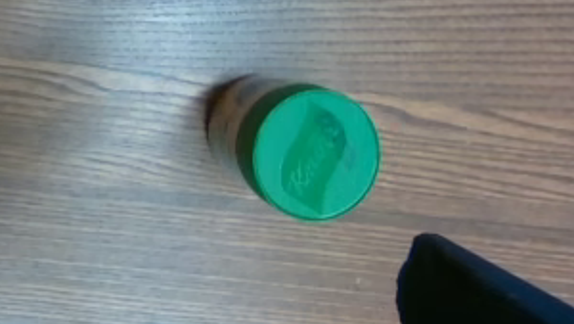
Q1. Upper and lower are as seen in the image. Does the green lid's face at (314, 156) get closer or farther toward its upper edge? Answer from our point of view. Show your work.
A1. Normal (right, down, forward): x=0.37, y=0.20, z=-0.91
Result: closer

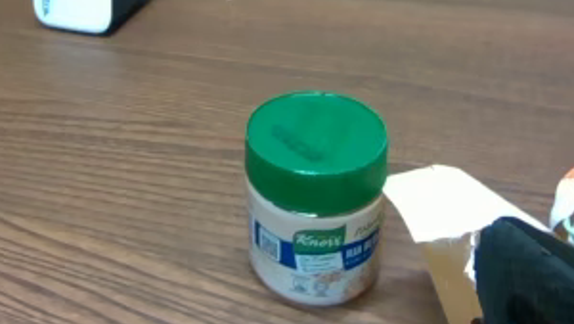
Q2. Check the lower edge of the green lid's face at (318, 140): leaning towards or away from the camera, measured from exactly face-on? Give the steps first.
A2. Normal (right, down, forward): x=-0.02, y=-0.75, z=-0.66
Result: towards

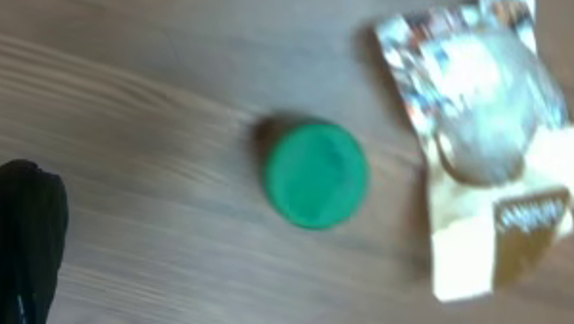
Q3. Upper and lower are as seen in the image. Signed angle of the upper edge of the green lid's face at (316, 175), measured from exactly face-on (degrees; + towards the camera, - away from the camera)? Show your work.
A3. Normal (right, down, forward): x=0.15, y=0.11, z=-0.98
Result: 8

